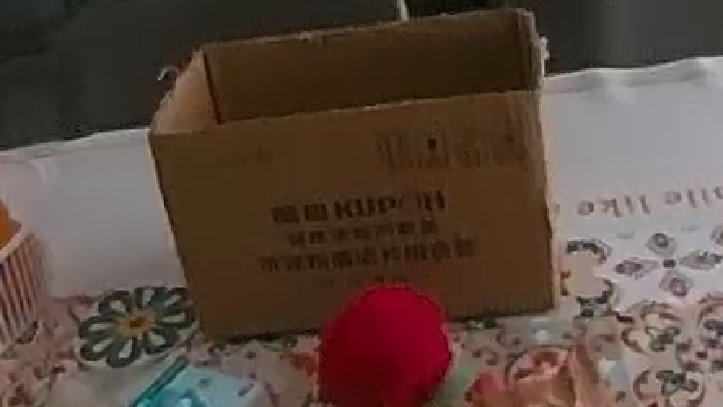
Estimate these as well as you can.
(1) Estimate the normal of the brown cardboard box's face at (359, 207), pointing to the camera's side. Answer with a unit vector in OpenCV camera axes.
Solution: (-0.09, 0.52, -0.85)
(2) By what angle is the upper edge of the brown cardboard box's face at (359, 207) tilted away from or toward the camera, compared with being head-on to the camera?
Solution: toward by 31 degrees
